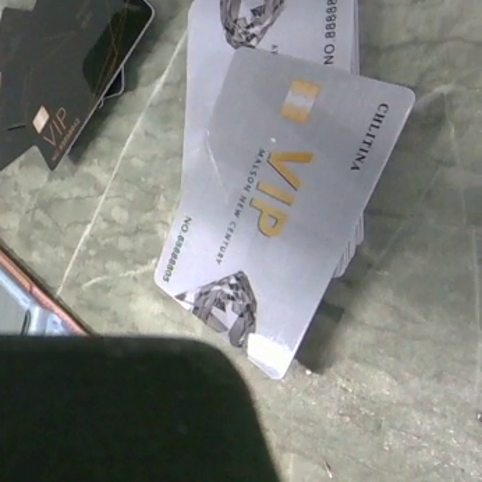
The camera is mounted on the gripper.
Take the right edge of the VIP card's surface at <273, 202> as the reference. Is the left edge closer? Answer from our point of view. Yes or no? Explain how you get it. Normal (right, down, forward): x=-0.65, y=0.01, z=-0.76
Result: no
